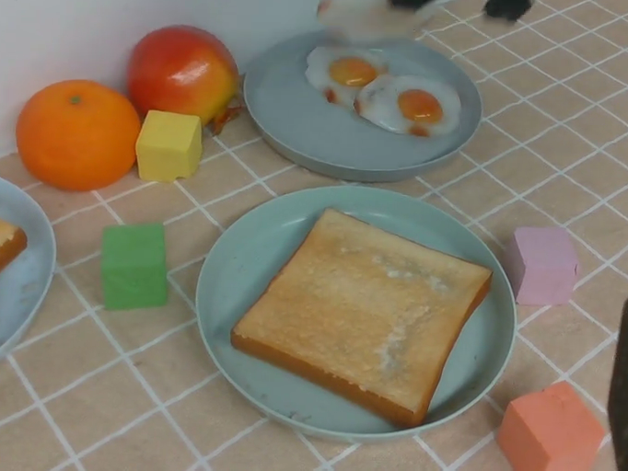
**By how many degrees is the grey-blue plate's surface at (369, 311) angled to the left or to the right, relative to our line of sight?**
right by 6 deg

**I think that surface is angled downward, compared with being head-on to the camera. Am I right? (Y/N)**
N

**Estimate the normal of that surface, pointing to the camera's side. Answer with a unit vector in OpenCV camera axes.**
(0.03, -0.71, -0.71)

